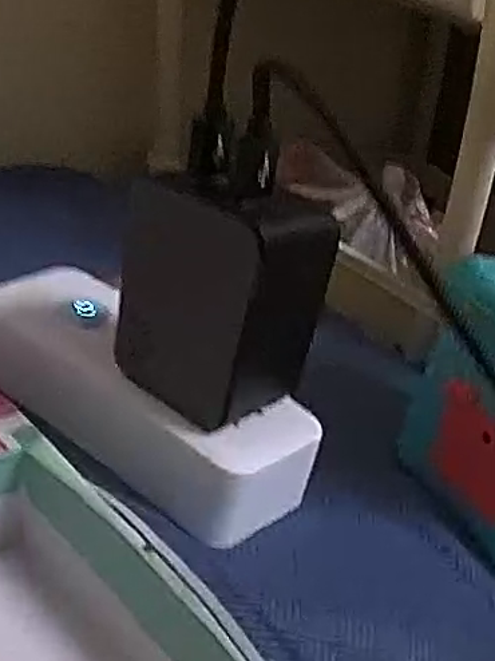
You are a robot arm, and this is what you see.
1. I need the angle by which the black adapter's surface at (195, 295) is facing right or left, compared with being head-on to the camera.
39° left
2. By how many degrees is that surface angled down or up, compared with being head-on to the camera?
18° down
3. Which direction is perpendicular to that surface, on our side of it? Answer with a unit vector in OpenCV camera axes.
[-0.57, 0.26, -0.78]
